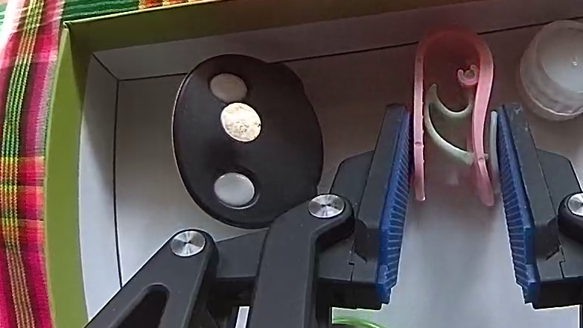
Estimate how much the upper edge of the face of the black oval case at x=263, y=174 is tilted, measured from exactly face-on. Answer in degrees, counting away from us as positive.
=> -2
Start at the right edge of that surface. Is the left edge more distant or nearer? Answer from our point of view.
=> nearer
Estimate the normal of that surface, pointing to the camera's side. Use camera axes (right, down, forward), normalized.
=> (0.29, 0.01, -0.96)
